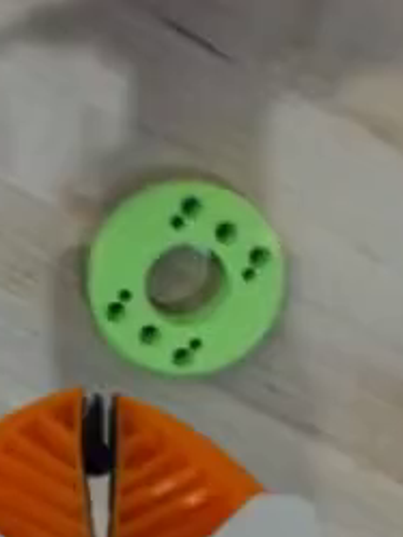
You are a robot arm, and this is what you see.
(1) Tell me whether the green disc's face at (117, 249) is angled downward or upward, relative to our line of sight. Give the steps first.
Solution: Normal (right, down, forward): x=0.14, y=0.23, z=-0.96
Result: down
